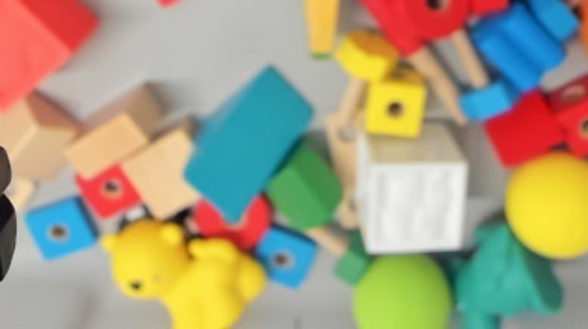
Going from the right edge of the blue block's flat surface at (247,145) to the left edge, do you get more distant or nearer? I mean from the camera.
nearer
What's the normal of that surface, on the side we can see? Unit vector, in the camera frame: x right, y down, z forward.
[0.47, -0.11, -0.88]
